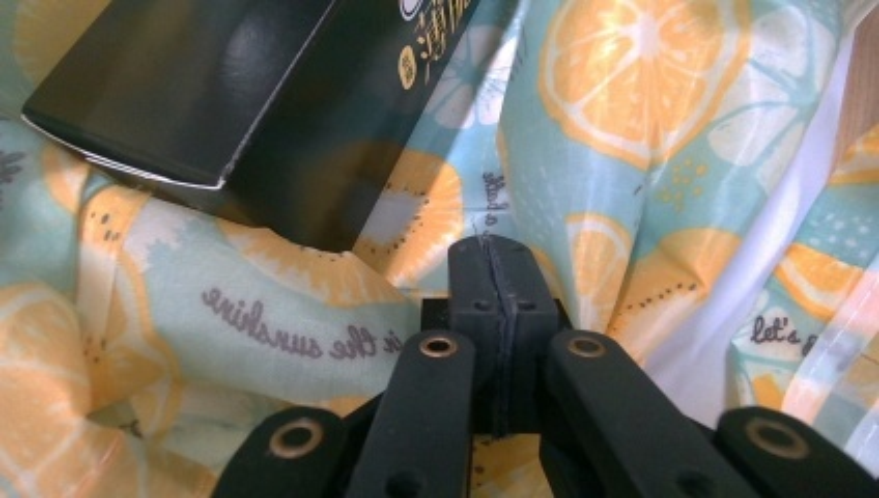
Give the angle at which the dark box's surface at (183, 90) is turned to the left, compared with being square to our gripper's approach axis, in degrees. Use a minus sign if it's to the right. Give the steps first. Normal (right, down, forward): x=-0.12, y=-0.34, z=-0.93
Fingers: x=0.00, y=-0.30, z=0.95
Result: 9
